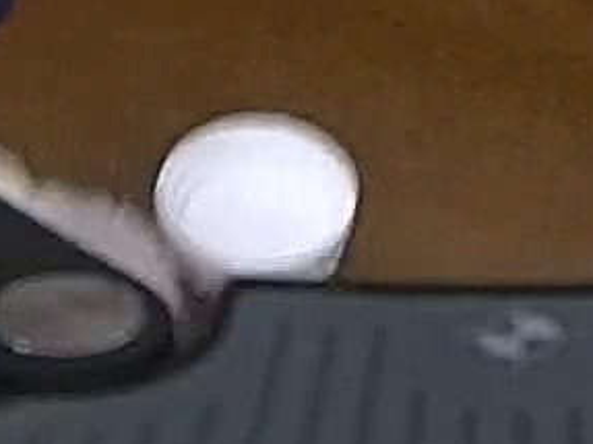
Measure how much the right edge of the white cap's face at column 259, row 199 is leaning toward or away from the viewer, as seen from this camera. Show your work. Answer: Normal (right, down, forward): [-0.01, -0.57, -0.82]
Result: 2 degrees toward
